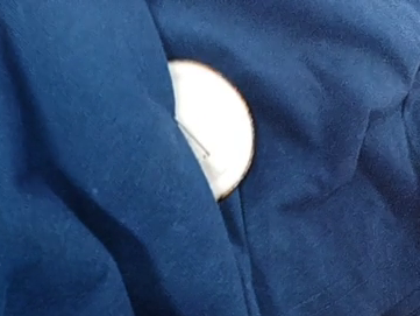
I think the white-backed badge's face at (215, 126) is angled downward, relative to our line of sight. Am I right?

No

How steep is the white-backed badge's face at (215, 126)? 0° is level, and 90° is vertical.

5°

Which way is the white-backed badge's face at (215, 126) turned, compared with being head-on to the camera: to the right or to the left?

To the right

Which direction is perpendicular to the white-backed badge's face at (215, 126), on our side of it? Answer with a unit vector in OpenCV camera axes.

x=0.50, y=-0.14, z=-0.85

